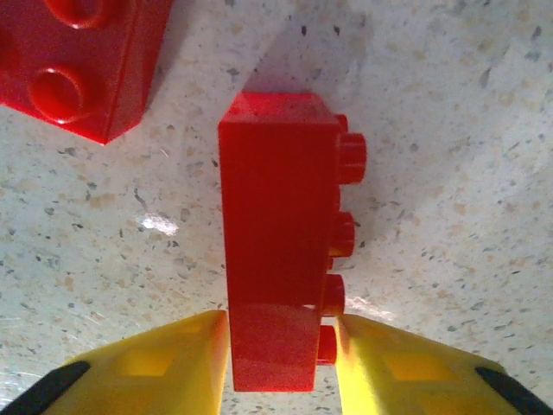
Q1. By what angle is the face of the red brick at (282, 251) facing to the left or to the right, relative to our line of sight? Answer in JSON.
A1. {"direction": "right", "degrees": 1}

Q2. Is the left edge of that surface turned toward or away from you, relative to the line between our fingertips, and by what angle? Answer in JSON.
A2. {"direction": "toward", "degrees": 1}

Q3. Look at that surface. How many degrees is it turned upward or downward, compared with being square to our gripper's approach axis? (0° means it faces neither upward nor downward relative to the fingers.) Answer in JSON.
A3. {"direction": "none", "degrees": 0}

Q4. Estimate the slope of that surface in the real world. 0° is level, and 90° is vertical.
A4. 0°

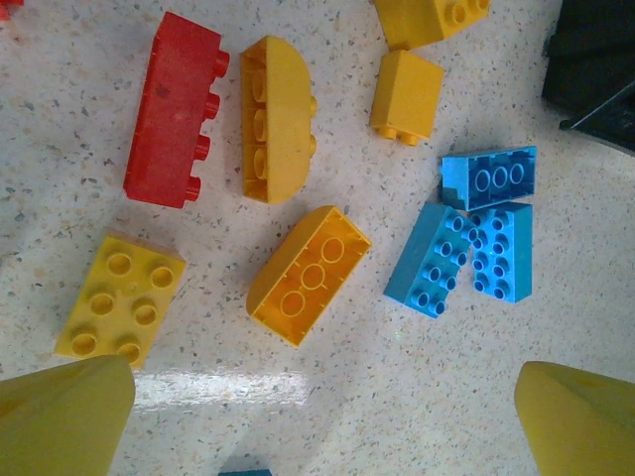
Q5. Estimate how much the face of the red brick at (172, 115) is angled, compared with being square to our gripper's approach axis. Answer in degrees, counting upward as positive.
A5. 15

